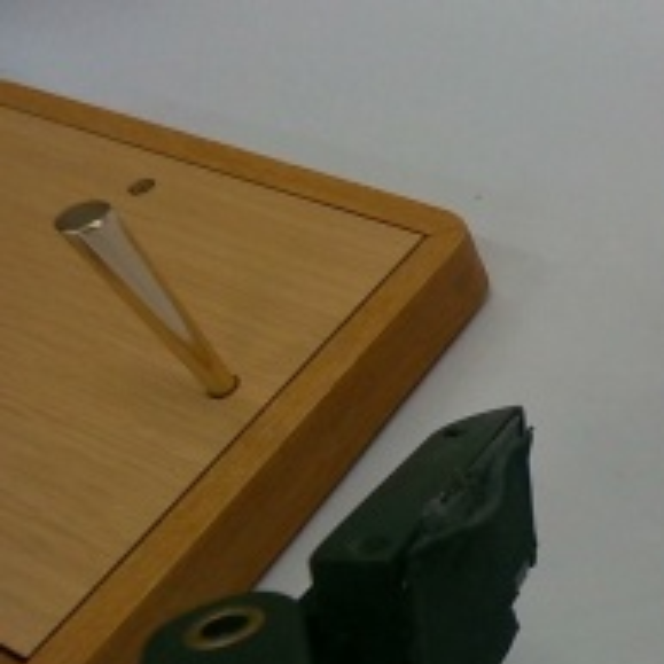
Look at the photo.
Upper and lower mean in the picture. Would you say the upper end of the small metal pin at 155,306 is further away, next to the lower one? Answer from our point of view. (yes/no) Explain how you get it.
Ends: upper 70,207; lower 229,393
Axis, lower to upper (right, down, forward): (-0.34, -0.66, -0.67)
Result: No.
